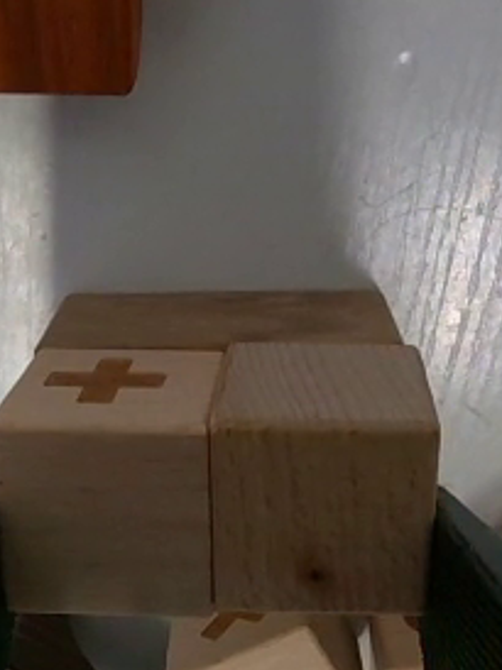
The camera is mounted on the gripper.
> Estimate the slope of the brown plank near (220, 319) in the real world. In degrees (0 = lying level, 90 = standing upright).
2 degrees
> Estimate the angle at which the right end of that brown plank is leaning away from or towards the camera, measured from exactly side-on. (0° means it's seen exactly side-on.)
away by 1 degree
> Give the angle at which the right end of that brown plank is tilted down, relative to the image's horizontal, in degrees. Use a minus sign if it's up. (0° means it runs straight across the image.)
-1
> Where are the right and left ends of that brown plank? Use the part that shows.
(400, 315) and (39, 324)
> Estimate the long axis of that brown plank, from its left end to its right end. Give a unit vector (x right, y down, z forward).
x=1.00, y=-0.02, z=0.04
